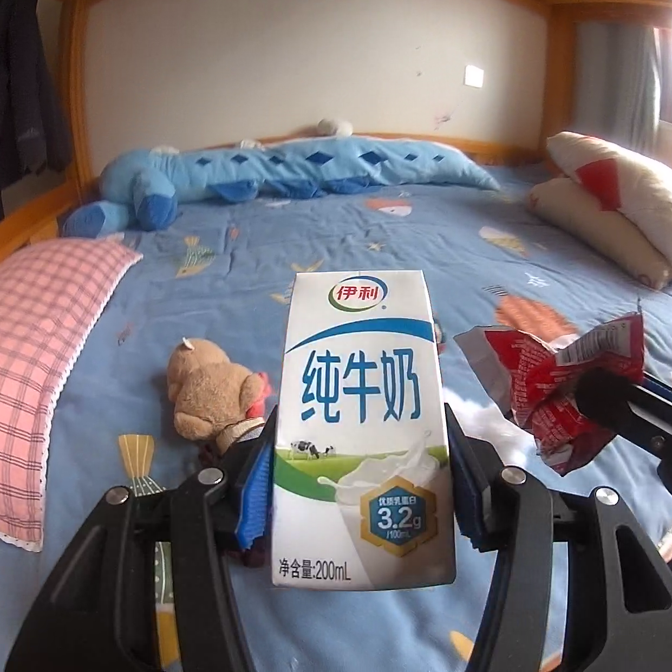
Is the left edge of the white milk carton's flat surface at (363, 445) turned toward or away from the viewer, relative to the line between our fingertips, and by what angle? 1 degree away from the viewer
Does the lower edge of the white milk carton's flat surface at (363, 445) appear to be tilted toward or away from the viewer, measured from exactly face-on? Toward the viewer
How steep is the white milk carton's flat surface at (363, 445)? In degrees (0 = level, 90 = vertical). 21 degrees
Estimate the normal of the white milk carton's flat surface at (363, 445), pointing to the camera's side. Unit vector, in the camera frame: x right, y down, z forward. x=-0.06, y=-0.51, z=-0.86
